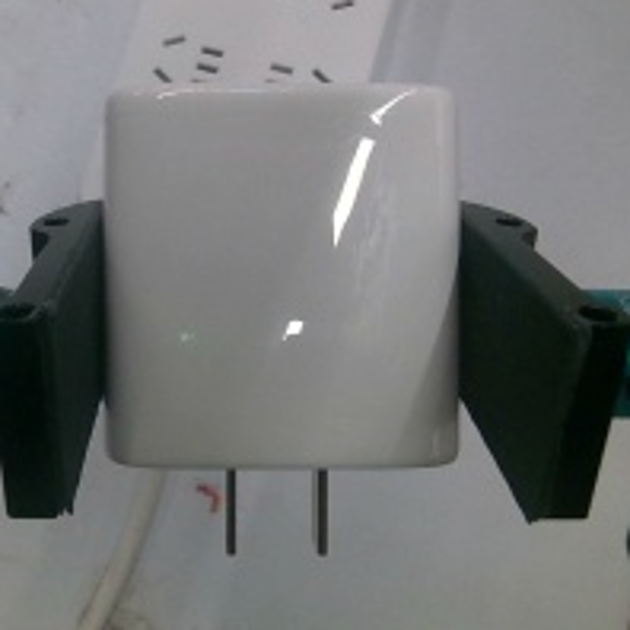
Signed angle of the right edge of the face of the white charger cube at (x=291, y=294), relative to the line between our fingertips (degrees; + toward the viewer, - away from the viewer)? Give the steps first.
Normal (right, down, forward): [0.13, 0.08, -0.99]
Line between the fingertips: [0.99, -0.01, 0.14]
Result: 1
